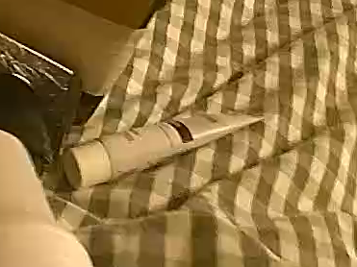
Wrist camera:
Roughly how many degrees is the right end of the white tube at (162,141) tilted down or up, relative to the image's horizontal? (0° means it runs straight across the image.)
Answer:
17° up
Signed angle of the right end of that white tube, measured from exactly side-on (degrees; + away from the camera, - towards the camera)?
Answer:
33
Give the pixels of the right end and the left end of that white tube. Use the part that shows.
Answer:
(260,111) and (62,171)
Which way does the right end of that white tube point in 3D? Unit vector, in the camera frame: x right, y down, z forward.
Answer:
x=0.80, y=-0.24, z=0.56
